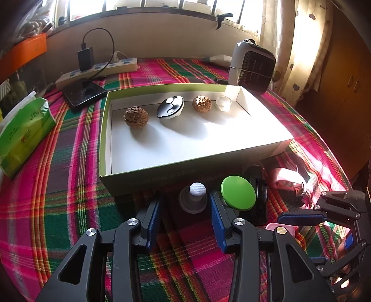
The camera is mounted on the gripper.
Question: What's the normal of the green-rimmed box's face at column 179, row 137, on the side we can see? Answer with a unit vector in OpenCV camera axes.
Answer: [0.14, -0.64, -0.76]

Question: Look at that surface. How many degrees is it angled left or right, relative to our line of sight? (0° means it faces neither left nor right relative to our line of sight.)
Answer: 9 degrees right.

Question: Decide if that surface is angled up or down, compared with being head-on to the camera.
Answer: Up.

